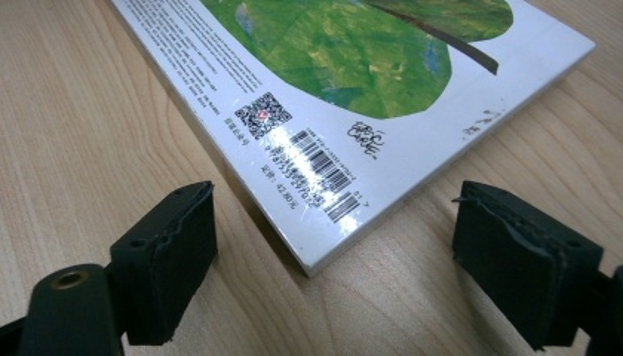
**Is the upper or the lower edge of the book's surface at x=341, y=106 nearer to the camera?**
the lower edge

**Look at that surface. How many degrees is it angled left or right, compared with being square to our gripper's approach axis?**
4° left

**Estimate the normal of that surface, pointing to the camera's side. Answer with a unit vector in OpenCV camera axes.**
[-0.03, -0.41, -0.91]

